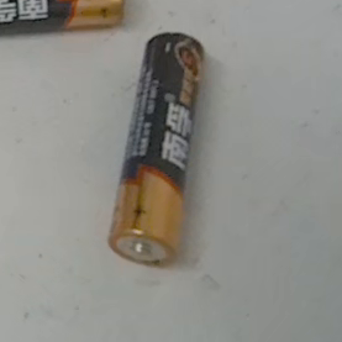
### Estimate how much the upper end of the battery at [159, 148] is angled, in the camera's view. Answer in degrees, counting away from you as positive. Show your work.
Ends: upper [175, 33]; lower [142, 263]
Axis, lower to upper (right, down, forward): x=0.14, y=-0.84, z=0.52
Result: 33

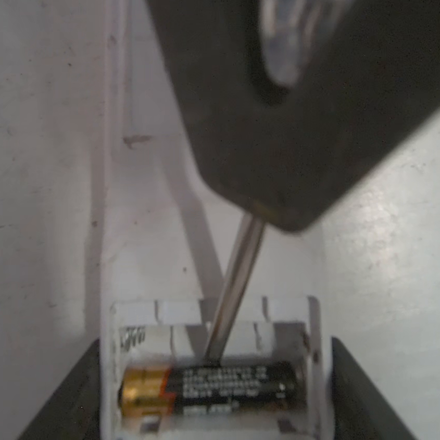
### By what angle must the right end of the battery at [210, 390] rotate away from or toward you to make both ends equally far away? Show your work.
Ends: right [302, 386]; left [118, 394]
Axis, left to right (right, down, forward): x=1.00, y=-0.04, z=0.05
Result: 0 deg

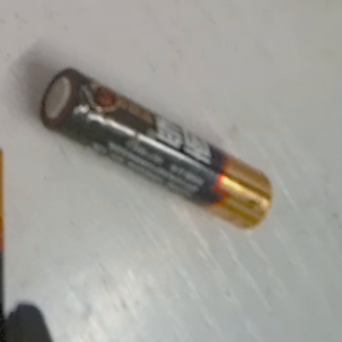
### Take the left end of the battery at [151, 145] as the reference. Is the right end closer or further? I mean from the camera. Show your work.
Ends: right [268, 210]; left [47, 87]
Axis, left to right (right, down, forward): x=0.71, y=0.34, z=0.62
Result: Further

